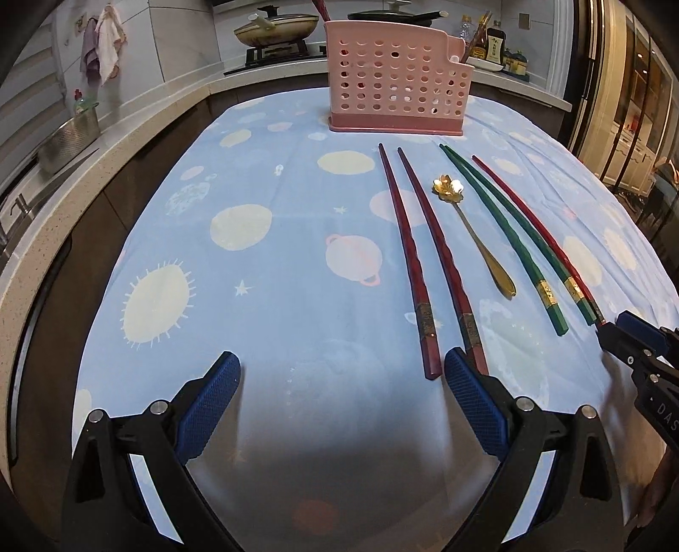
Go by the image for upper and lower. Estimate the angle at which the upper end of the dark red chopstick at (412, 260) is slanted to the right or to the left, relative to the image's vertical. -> 13° left.
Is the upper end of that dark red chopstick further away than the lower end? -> Yes.
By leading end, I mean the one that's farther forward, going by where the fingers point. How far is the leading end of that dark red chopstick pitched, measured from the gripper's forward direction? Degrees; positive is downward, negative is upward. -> -37
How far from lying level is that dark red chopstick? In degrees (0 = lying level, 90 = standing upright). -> 0°.
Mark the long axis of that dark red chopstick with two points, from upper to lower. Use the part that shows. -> (379, 143) and (434, 379)
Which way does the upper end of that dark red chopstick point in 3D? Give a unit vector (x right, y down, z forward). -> (0.00, -0.79, 0.61)
